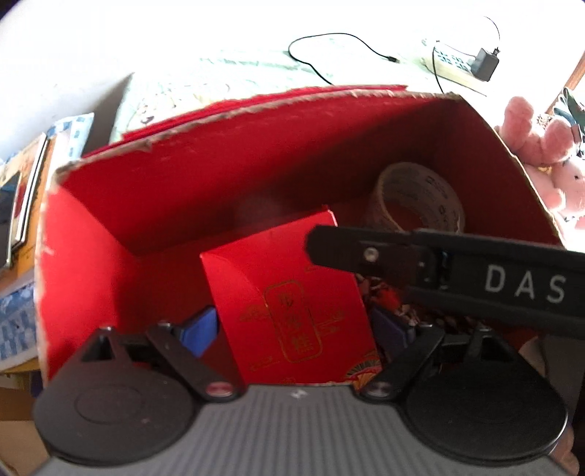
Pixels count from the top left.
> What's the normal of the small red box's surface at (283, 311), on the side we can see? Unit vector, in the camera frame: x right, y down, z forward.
(0.00, -0.14, -0.99)
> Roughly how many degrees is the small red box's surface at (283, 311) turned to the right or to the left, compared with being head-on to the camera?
2 degrees left
